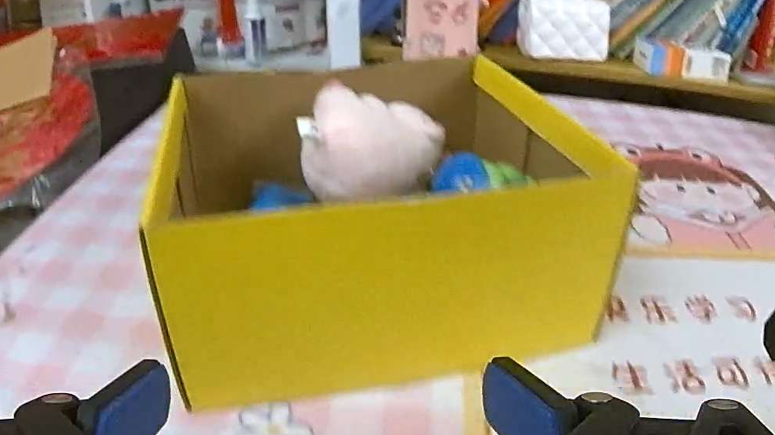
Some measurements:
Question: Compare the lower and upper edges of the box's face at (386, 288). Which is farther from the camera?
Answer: lower

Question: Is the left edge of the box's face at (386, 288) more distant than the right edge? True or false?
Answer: false

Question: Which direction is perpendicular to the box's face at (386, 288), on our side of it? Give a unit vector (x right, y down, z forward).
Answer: (0.25, 0.51, -0.82)

